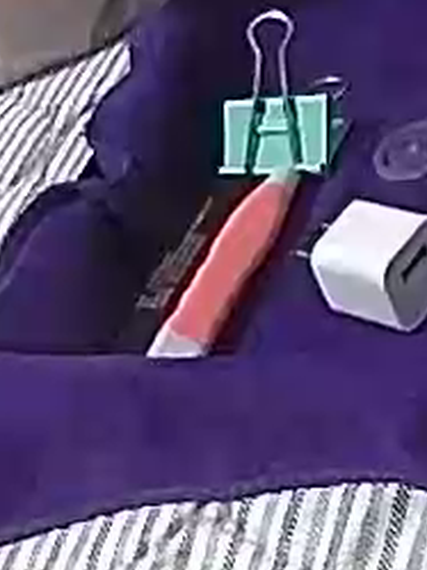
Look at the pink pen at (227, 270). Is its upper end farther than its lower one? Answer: Yes
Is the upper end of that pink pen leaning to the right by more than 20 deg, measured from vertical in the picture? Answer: Yes
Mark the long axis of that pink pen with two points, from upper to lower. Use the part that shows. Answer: (289, 174) and (167, 368)
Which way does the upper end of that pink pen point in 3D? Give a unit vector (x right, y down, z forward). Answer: x=0.46, y=-0.71, z=0.54
